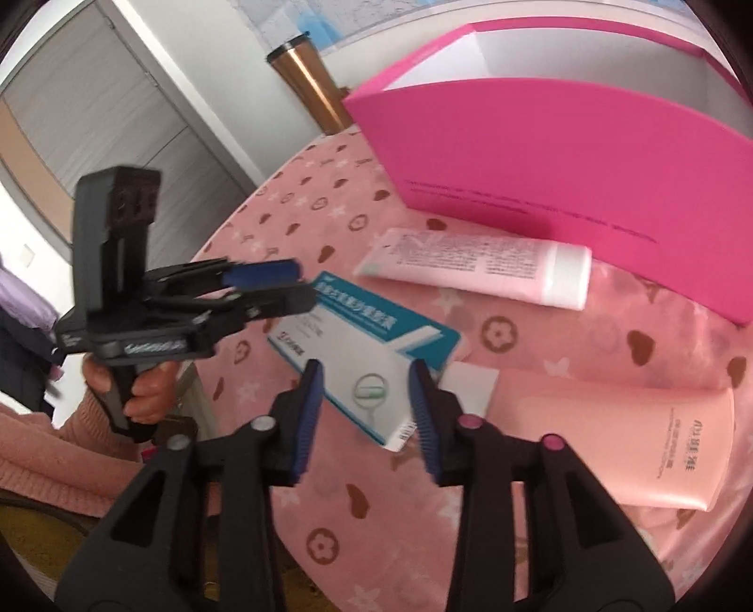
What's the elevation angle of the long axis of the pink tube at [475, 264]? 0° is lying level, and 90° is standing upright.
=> 6 degrees.
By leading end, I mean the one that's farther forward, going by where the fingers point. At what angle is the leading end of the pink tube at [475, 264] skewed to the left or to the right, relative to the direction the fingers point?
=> To the left by 42 degrees.
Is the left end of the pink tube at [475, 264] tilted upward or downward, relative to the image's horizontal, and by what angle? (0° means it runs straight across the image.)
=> Upward by 9 degrees.
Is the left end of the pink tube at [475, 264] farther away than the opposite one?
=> Yes.
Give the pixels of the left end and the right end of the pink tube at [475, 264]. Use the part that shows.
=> [357, 248] and [589, 284]
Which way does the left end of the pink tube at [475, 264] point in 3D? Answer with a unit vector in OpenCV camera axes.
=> [-0.70, -0.22, 0.68]
